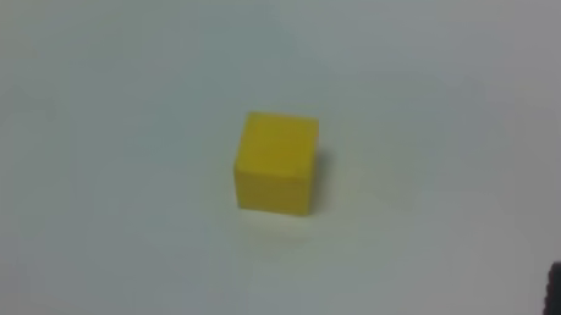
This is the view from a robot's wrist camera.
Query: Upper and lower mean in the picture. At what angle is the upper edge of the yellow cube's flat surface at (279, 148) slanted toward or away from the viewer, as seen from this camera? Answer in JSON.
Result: {"direction": "away", "degrees": 34}
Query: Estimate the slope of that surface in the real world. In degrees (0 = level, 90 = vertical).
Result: 2°
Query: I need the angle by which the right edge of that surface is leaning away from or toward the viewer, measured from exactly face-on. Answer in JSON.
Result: {"direction": "toward", "degrees": 1}
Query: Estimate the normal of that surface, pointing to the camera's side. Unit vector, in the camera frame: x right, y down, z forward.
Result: (-0.01, -0.55, -0.83)
